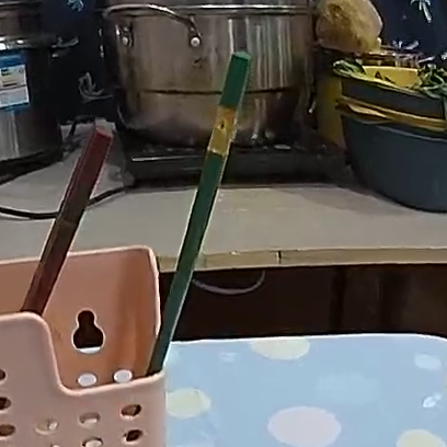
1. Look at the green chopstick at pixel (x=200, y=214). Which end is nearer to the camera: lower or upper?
upper
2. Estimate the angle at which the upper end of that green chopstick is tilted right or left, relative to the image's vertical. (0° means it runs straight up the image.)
16 deg right
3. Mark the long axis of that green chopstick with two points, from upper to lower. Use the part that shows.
(x=243, y=51) and (x=151, y=377)
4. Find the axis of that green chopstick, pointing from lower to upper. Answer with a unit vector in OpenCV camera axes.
[0.28, -0.89, -0.36]
